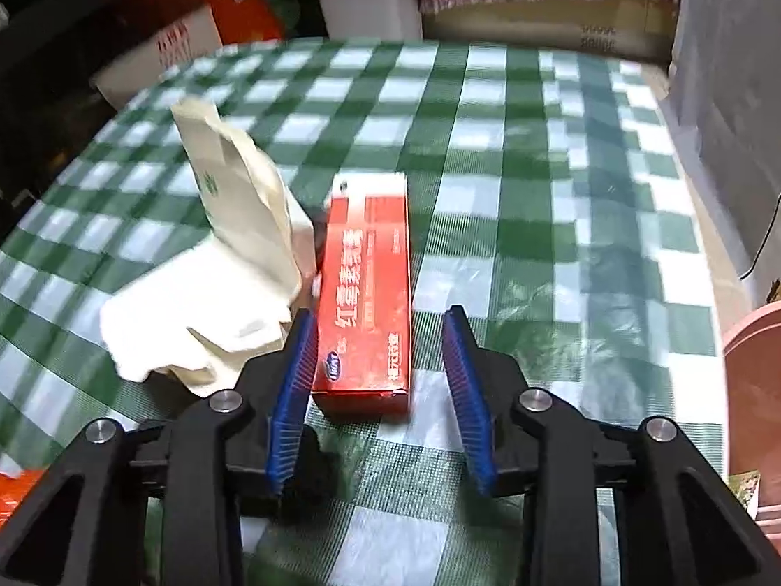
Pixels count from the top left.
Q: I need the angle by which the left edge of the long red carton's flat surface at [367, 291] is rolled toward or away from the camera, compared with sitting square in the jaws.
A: 4° away from the camera
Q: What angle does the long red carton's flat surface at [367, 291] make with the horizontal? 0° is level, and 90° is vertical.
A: 6°
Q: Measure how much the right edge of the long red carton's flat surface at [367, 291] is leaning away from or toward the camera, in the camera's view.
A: 5° toward the camera
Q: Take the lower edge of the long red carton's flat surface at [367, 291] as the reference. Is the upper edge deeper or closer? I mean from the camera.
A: deeper
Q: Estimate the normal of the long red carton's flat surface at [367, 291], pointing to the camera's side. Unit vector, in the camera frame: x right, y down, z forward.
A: [-0.04, -0.53, -0.84]
